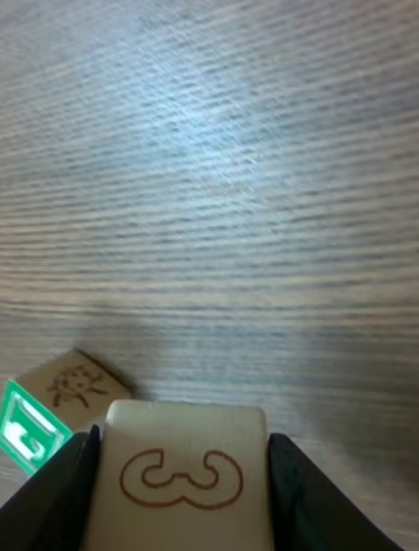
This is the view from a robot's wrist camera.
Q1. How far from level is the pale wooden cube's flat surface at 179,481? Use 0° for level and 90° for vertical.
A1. 68 degrees

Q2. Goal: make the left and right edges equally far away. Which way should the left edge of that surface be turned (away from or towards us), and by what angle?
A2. turn it 1 degree away from us

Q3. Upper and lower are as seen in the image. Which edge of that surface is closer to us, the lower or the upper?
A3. lower

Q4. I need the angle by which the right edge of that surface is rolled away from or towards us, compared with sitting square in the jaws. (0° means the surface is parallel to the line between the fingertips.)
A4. 1 degree away

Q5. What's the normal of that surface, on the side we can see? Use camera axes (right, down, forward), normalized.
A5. [0.05, -0.76, -0.65]

